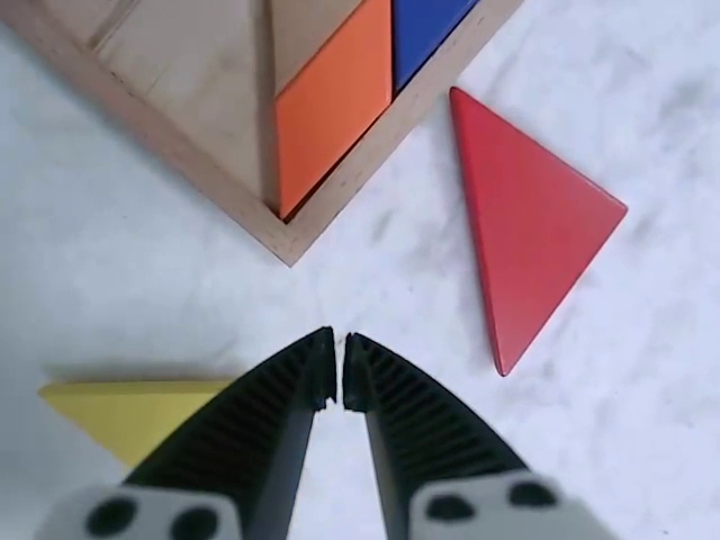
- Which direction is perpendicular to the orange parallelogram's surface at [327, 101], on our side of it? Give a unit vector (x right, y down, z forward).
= (0.03, 0.22, -0.98)
